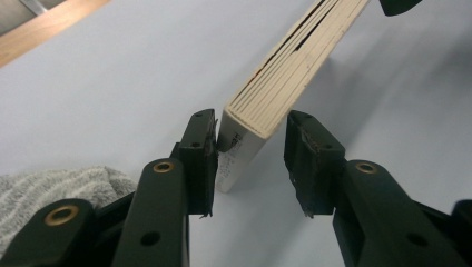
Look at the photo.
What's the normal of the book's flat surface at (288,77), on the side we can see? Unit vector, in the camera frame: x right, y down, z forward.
[0.21, -0.31, -0.93]
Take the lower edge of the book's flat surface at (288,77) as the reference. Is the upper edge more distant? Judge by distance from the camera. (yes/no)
yes
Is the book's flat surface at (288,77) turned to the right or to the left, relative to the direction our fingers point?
right
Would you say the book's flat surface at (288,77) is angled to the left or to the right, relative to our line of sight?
right
